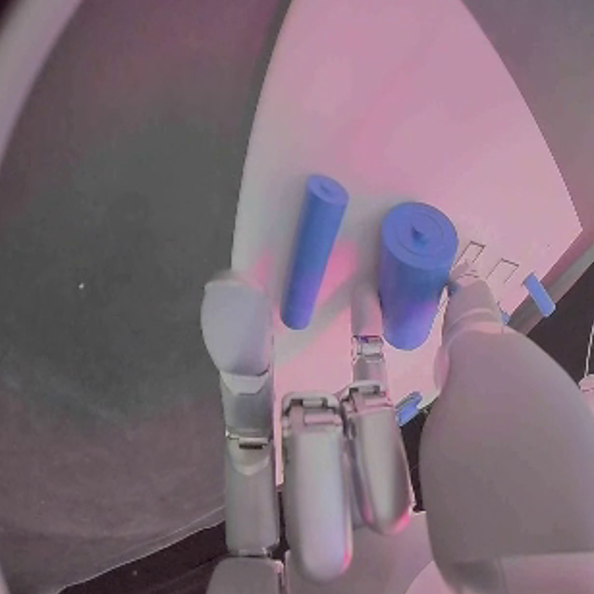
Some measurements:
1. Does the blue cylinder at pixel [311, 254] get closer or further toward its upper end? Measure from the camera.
Closer
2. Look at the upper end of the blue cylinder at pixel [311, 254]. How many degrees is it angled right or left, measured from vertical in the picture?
Right by 16°
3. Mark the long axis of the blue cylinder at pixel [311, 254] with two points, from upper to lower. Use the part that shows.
[335, 181] and [292, 328]
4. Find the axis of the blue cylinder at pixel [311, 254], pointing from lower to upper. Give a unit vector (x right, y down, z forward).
x=0.21, y=-0.71, z=-0.67
